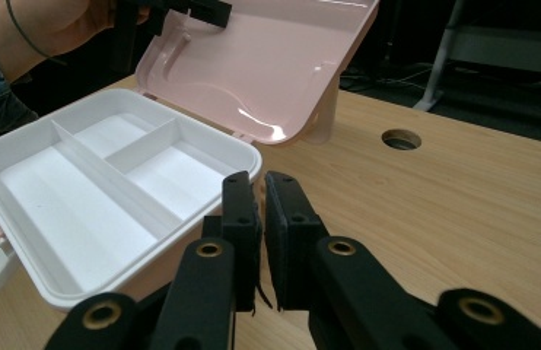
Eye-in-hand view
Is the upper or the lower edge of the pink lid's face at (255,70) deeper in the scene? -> the upper edge
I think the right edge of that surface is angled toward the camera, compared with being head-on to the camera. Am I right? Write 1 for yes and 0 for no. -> 1
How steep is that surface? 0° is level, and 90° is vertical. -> 38°
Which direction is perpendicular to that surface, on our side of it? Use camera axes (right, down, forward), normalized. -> x=-0.36, y=-0.24, z=-0.90
